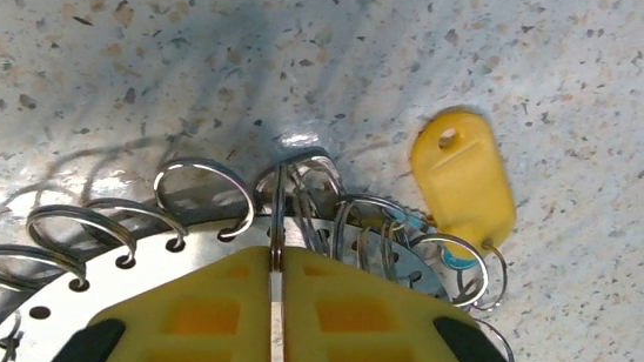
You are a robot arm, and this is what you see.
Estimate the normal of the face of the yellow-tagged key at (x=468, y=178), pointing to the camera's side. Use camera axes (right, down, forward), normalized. x=0.29, y=0.49, z=-0.82
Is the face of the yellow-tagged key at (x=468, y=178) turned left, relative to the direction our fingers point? no
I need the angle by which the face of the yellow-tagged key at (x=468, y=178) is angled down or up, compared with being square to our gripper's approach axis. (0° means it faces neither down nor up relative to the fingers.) 6 degrees up
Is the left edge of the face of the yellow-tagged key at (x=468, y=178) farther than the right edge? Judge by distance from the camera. no
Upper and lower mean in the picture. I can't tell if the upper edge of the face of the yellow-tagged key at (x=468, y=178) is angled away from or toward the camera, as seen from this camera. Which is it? toward
